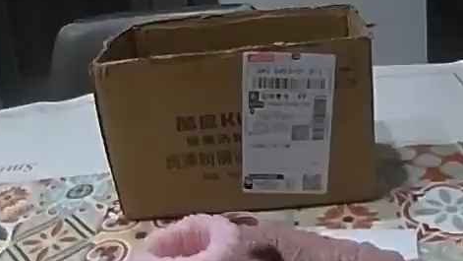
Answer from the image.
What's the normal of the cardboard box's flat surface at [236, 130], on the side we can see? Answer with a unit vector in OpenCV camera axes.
x=-0.08, y=0.39, z=-0.92
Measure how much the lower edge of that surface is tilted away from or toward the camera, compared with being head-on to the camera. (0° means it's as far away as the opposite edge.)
23 degrees away from the camera
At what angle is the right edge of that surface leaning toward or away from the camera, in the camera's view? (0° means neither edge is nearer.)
4 degrees toward the camera
